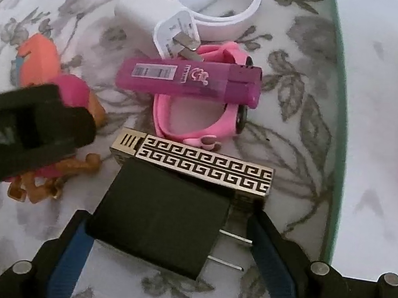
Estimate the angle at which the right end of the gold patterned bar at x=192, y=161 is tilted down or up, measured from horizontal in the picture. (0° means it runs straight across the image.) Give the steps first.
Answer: Ends: right x=271, y=186; left x=113, y=136
Result: 18 degrees down
